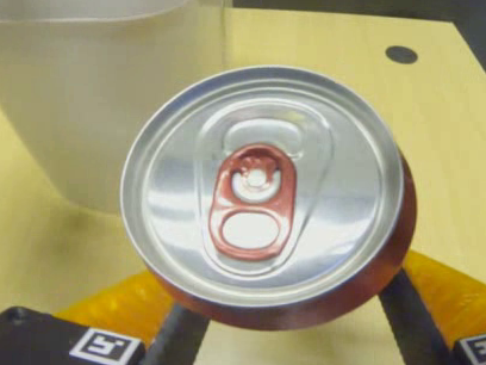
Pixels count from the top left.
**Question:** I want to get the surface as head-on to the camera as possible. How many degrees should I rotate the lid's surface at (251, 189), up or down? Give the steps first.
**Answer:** Normal (right, down, forward): x=-0.24, y=-0.24, z=-0.94
Result: Turn it down by 13 deg

